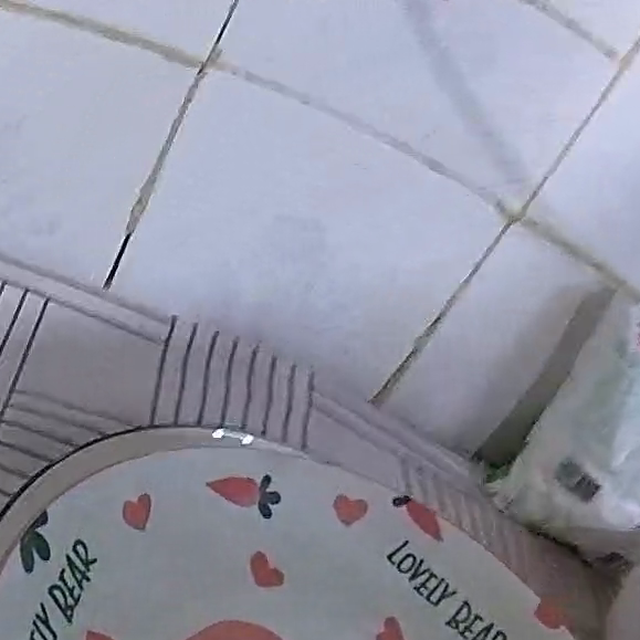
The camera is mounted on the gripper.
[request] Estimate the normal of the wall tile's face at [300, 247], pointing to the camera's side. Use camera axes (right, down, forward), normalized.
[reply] [0.06, 0.51, -0.86]
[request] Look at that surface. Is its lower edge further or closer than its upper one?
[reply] Further.
